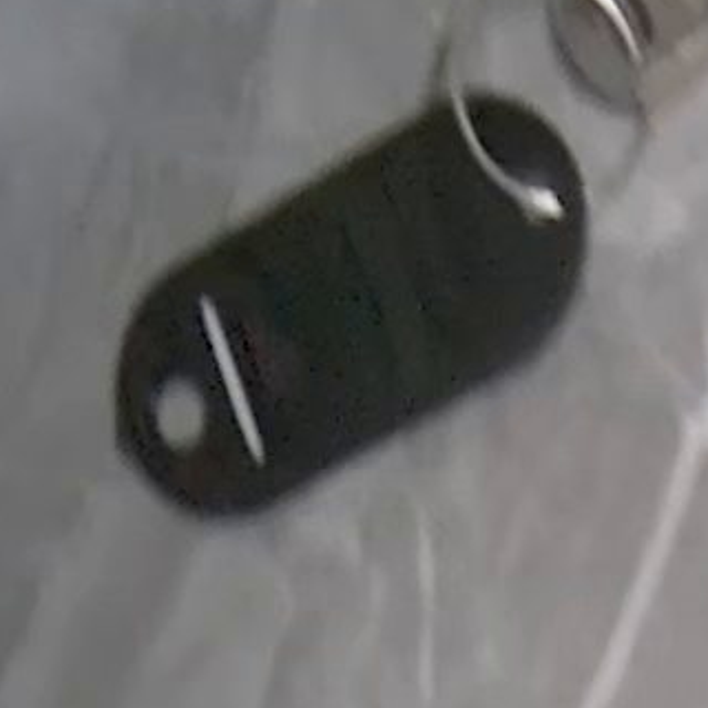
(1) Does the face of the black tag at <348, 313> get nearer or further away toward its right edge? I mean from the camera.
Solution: nearer
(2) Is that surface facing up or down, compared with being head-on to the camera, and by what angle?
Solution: 24 deg up
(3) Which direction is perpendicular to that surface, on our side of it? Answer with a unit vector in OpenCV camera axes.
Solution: [-0.43, -0.36, -0.83]
